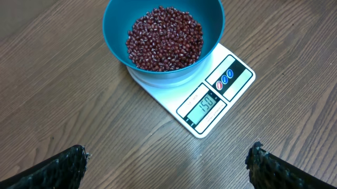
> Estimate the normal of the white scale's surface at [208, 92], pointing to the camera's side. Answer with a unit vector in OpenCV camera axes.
[0.02, -0.22, -0.98]
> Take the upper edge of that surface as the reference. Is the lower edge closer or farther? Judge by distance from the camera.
Closer.
